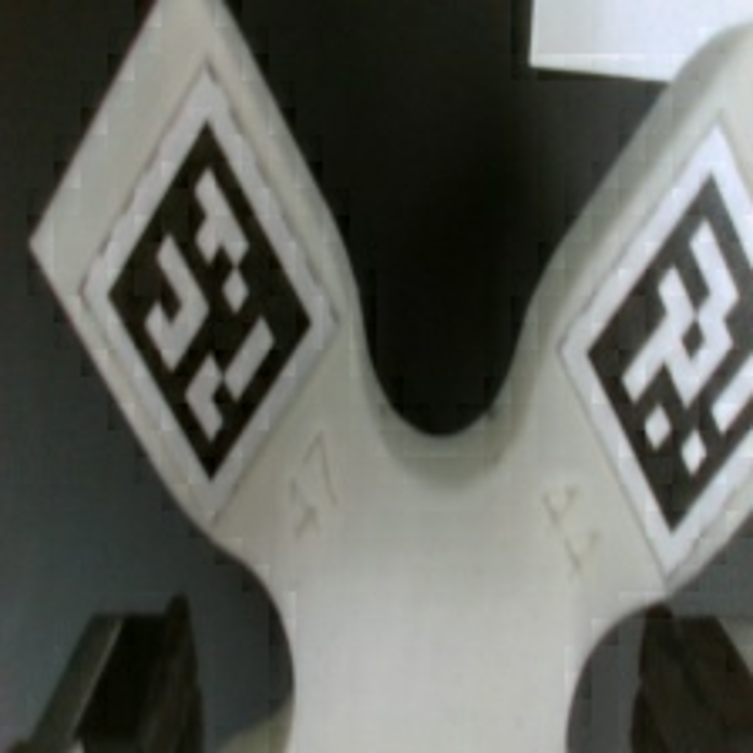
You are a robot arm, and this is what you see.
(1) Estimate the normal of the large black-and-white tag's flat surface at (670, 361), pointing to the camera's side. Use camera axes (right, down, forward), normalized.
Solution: (-0.03, 0.21, -0.98)
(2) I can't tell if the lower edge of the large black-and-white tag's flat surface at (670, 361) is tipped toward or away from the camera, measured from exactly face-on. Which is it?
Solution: away
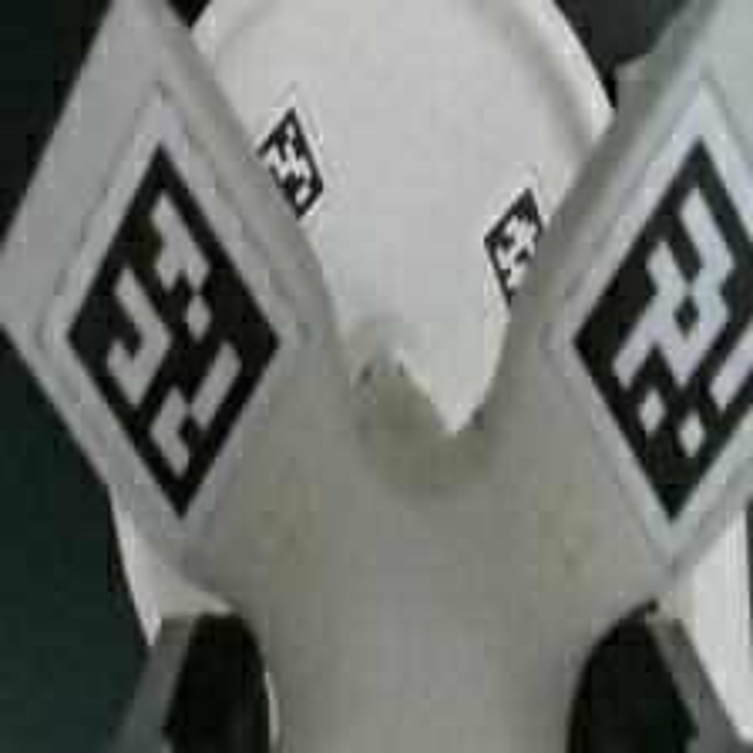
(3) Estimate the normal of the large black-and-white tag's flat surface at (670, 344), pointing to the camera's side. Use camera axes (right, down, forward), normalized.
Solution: (-0.04, 0.34, -0.94)
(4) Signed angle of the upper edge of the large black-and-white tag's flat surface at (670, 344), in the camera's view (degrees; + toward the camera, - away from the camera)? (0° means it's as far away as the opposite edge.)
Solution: 20
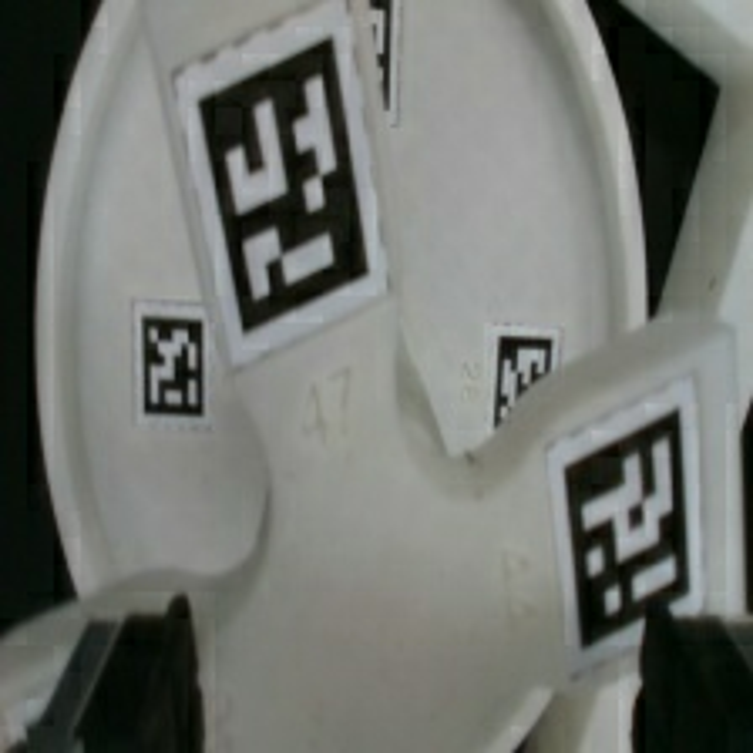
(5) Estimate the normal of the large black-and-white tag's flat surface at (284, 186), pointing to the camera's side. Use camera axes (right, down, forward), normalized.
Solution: (0.06, 0.26, -0.96)
